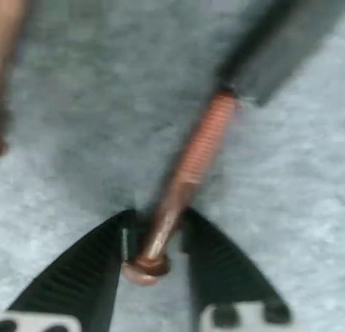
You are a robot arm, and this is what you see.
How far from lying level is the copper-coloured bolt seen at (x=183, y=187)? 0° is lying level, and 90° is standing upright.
9°.

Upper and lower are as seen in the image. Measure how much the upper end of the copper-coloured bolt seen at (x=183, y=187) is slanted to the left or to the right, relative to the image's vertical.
To the right by 25°.

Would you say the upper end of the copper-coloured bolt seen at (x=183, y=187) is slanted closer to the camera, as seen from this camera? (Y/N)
Y

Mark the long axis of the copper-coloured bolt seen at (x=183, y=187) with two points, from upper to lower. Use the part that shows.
(x=228, y=91) and (x=137, y=284)

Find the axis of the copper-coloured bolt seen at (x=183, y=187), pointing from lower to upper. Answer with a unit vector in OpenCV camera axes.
(0.39, -0.88, -0.26)

